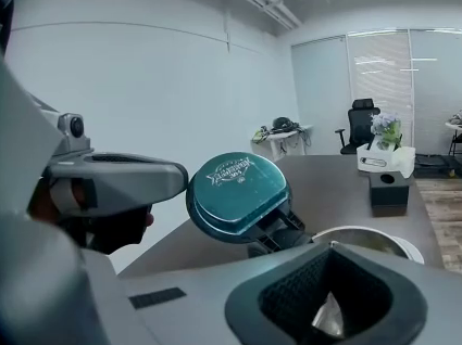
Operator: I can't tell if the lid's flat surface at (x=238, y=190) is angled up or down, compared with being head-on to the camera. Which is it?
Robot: Up
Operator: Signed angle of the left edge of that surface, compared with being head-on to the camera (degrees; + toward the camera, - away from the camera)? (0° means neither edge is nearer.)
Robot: 1
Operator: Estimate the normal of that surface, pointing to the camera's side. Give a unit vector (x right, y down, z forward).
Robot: [0.00, -0.67, -0.74]
